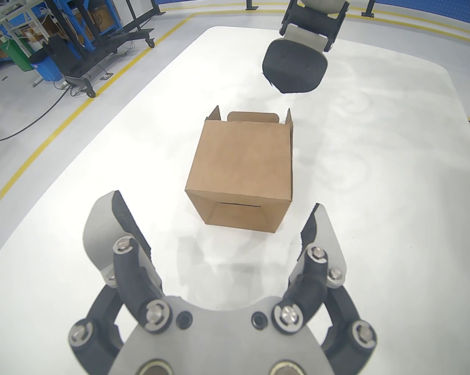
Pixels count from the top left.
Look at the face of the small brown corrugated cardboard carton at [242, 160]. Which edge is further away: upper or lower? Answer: the upper edge
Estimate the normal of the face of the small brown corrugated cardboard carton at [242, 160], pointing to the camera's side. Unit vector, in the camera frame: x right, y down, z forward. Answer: x=-0.06, y=-0.48, z=-0.88
